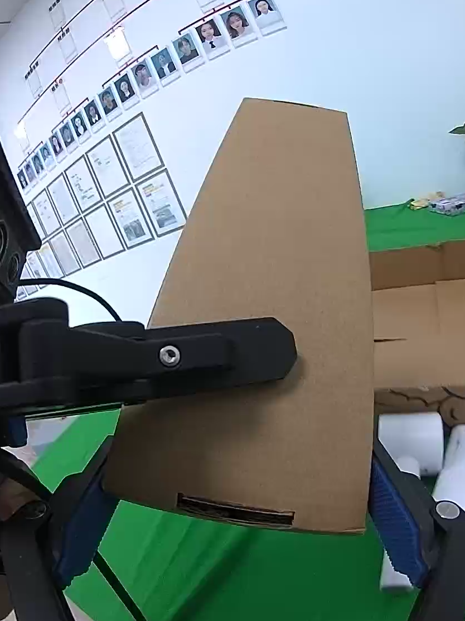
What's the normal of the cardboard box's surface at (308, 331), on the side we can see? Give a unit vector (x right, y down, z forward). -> [-0.03, -0.56, -0.83]
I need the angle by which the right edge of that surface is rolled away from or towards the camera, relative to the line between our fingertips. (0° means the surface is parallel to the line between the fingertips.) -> towards the camera by 1 degree
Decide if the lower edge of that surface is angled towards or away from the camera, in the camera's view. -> towards the camera
